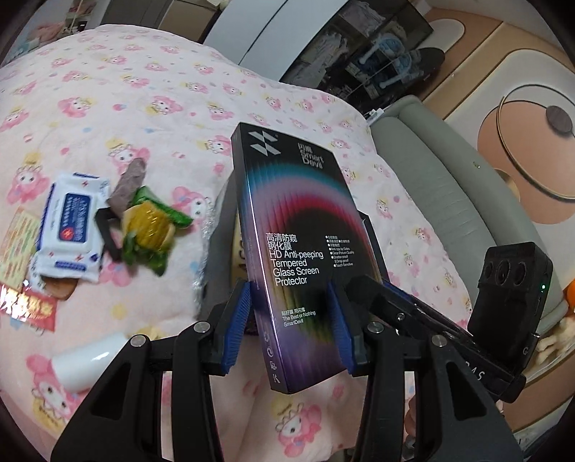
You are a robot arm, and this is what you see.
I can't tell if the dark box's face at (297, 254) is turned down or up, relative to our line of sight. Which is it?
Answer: Up
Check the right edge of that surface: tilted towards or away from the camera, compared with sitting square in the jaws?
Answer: Away
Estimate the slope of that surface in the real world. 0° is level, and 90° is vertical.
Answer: 12 degrees
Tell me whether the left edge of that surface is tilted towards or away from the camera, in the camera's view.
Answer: Towards
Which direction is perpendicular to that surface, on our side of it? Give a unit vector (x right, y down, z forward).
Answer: x=0.50, y=-0.38, z=-0.78
